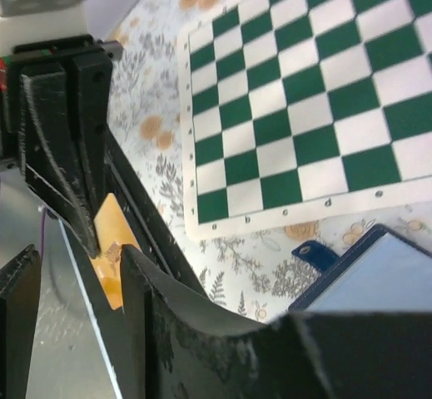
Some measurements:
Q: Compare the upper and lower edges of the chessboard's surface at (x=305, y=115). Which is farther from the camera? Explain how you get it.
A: Normal (right, down, forward): x=-0.46, y=-0.31, z=-0.83
Result: upper
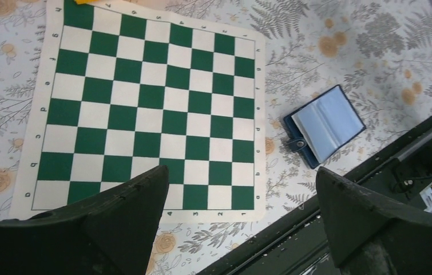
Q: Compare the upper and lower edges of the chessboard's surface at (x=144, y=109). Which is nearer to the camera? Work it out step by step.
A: Normal (right, down, forward): x=0.19, y=-0.19, z=-0.96
Result: lower
